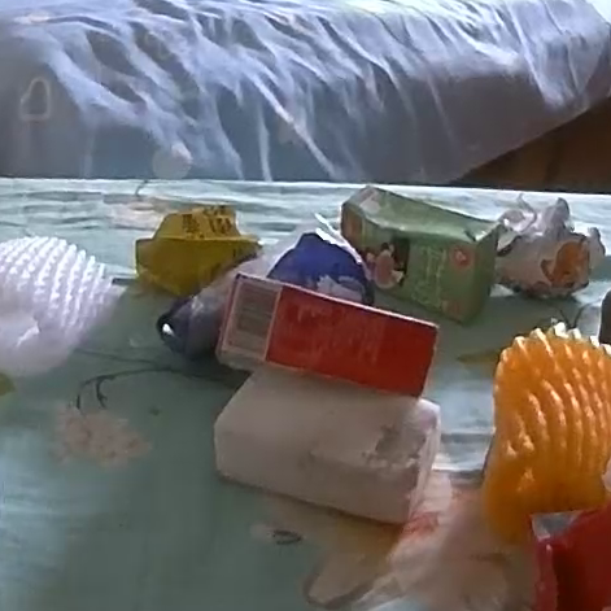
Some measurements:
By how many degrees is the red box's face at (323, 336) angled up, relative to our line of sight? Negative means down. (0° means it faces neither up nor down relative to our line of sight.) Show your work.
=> Normal (right, down, forward): [-0.15, 0.12, -0.98]
Result: -9
